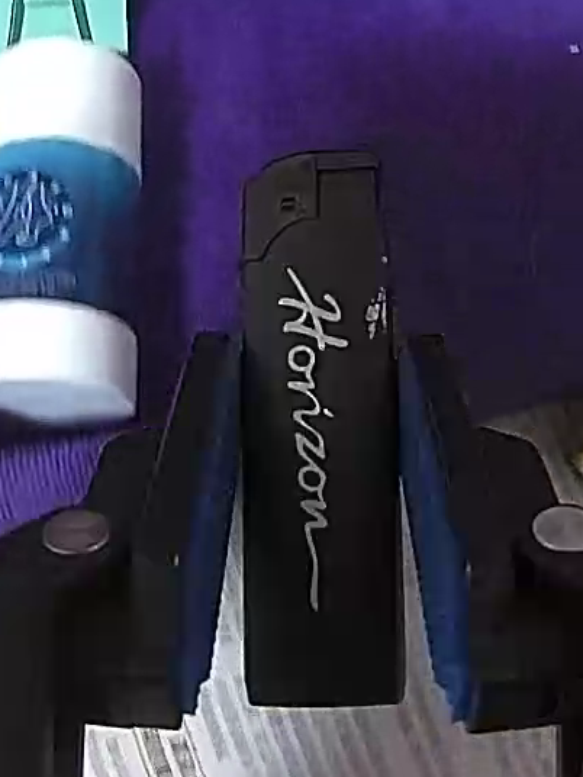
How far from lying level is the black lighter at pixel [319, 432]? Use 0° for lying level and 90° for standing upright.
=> 6 deg
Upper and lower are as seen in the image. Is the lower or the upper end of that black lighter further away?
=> The upper end
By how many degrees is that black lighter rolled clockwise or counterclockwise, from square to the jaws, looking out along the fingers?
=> 3 deg counterclockwise
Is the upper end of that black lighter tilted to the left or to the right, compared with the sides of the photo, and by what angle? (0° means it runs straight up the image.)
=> 3 deg to the left
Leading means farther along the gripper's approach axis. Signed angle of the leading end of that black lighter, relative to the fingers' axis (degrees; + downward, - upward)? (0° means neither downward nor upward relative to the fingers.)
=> -48
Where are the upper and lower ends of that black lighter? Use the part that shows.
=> [307, 155] and [332, 707]
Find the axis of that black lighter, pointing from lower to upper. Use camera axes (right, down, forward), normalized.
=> (-0.03, -0.98, 0.19)
